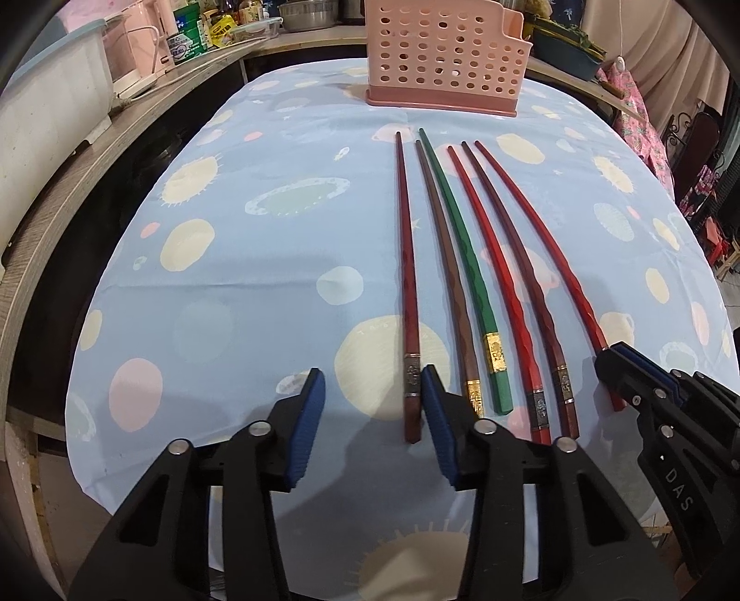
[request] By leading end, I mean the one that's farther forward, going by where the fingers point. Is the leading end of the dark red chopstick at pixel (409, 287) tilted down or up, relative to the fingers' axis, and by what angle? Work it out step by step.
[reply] Ends: upper (397, 131); lower (412, 443)
Axis, lower to upper (right, down, forward): x=0.03, y=-0.88, z=0.47
Fingers: x=-0.01, y=-0.27, z=0.96
Result: up by 46°
